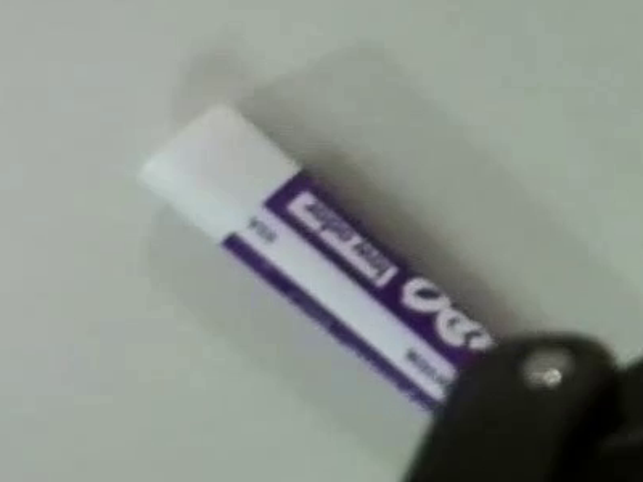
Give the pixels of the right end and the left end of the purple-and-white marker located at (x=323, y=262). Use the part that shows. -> (x=459, y=382) and (x=178, y=134)
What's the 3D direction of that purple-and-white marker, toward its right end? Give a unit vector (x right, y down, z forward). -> x=0.71, y=0.71, z=-0.02
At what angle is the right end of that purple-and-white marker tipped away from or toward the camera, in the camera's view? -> 0 degrees
